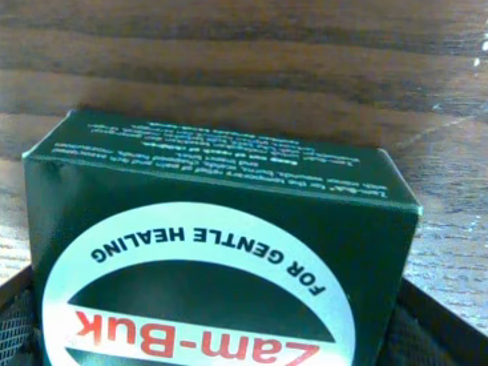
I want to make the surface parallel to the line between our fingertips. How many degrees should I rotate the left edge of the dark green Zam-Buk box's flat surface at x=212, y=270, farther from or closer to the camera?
turn it 4° closer to the camera
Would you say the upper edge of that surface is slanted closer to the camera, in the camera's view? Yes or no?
yes
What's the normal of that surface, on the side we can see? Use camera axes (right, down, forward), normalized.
[0.03, 0.37, -0.93]
